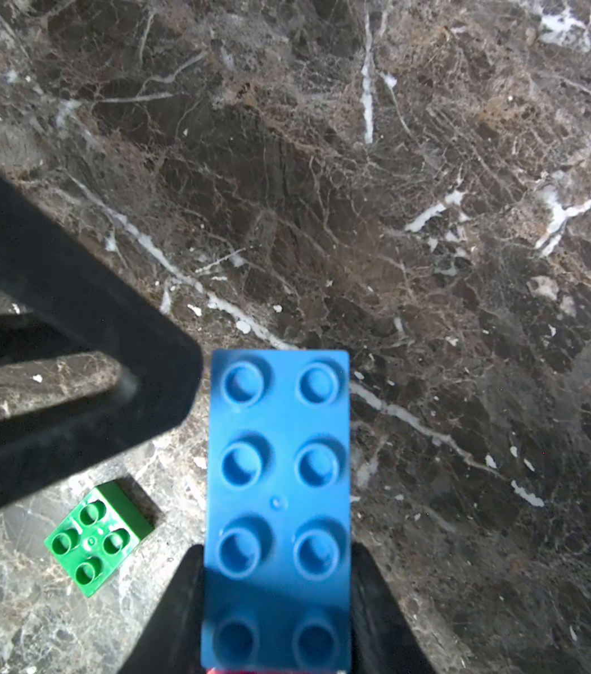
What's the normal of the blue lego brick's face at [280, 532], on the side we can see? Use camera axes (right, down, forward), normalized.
x=0.01, y=-0.16, z=-0.99
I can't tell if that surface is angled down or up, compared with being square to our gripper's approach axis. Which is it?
Up
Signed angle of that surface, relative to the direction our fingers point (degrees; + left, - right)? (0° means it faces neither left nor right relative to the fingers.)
4
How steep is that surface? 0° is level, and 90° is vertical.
4 degrees
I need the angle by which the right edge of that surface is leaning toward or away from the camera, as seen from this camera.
2 degrees toward
